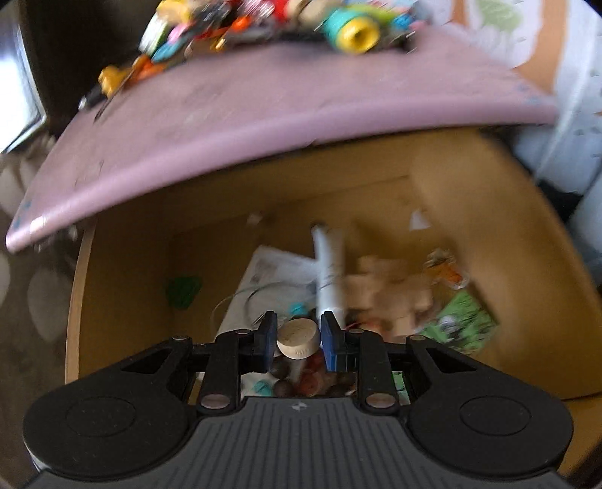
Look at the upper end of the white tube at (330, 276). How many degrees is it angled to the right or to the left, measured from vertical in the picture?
1° to the left
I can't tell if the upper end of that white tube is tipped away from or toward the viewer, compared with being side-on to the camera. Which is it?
away from the viewer
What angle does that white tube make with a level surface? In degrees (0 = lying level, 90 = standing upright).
13°
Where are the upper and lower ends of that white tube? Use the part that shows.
(329, 223) and (331, 328)
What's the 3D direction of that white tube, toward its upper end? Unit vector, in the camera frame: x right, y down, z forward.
x=0.06, y=-0.72, z=0.70
